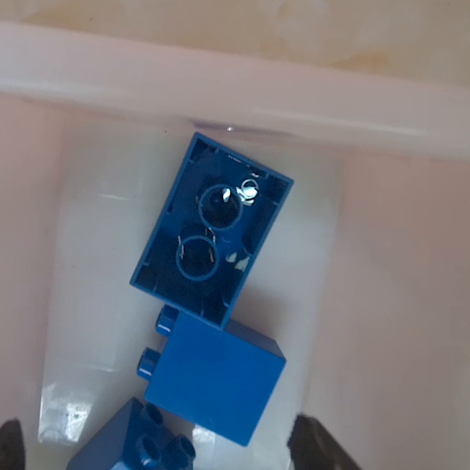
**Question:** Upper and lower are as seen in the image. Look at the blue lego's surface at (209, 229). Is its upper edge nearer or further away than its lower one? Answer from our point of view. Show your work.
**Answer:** Normal (right, down, forward): (0.03, 0.18, -0.98)
Result: Nearer

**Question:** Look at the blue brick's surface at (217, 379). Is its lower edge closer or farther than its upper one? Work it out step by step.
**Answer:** Normal (right, down, forward): (0.17, 0.16, -0.97)
Result: Farther

